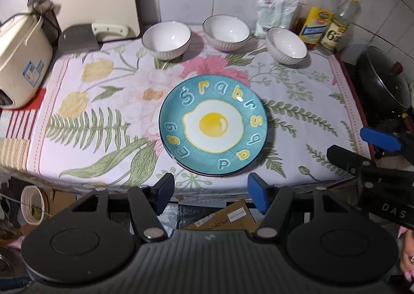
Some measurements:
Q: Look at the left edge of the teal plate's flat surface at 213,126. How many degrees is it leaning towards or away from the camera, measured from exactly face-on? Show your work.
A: Normal (right, down, forward): x=0.06, y=-0.31, z=-0.95
Result: 6° towards the camera.
